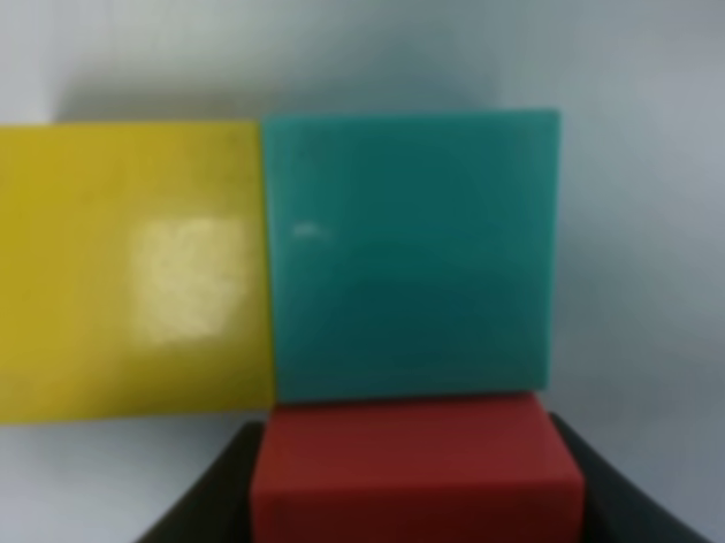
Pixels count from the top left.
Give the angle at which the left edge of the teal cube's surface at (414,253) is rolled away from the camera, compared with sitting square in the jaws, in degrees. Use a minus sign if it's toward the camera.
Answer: -2
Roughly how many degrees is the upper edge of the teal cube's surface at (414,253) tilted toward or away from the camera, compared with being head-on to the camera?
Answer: 11 deg toward the camera
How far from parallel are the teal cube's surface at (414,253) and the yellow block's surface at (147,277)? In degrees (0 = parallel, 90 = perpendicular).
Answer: 1 deg
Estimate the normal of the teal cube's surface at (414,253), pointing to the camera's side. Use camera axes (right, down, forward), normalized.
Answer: [0.05, 0.21, -0.98]
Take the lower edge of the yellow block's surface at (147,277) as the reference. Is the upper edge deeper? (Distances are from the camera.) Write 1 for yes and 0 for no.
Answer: 0
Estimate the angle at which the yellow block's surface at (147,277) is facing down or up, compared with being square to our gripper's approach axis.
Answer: 11 deg up
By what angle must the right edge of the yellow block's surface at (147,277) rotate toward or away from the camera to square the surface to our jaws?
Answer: turn it 2 deg toward the camera
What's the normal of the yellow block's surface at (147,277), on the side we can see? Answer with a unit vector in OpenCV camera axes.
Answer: [0.06, 0.19, -0.98]
